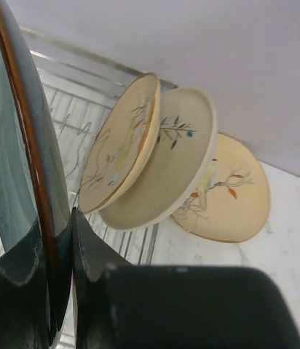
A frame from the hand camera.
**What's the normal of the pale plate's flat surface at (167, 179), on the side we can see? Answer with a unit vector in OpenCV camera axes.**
x=-0.63, y=-0.47, z=-0.62

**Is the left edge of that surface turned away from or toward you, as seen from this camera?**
Away.

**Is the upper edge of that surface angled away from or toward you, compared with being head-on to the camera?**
Away.

